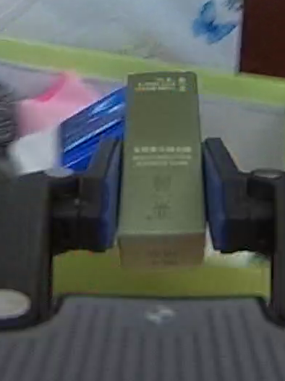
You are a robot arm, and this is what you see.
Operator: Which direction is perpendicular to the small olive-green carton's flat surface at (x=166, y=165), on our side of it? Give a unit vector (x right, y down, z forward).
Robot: (-0.09, -0.63, -0.77)
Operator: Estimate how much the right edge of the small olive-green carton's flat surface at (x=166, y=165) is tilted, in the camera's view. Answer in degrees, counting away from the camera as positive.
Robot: -4
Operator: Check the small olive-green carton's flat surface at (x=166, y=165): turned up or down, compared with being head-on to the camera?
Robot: Up.
